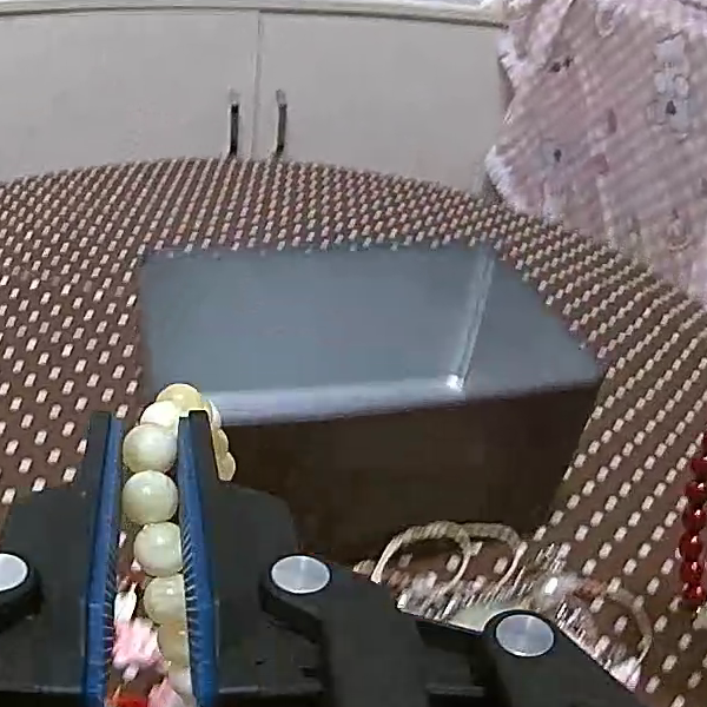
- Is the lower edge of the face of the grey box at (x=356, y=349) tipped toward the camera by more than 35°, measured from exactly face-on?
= Yep.
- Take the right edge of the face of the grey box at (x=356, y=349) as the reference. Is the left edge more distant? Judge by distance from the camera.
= Nope.
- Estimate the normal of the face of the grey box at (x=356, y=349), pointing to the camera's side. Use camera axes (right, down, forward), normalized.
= (0.13, -0.84, -0.53)
